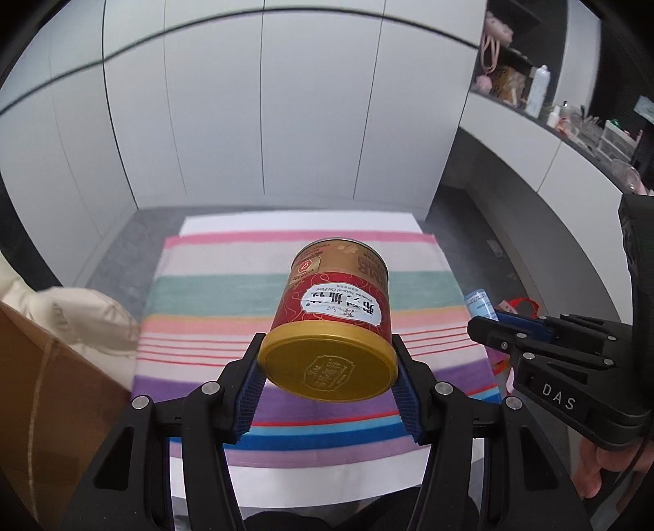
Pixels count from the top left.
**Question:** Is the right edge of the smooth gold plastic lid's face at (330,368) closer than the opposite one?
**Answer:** Yes

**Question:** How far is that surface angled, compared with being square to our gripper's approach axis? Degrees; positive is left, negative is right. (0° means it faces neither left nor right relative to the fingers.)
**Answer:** 8

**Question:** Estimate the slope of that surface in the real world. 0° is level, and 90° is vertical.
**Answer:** 78 degrees

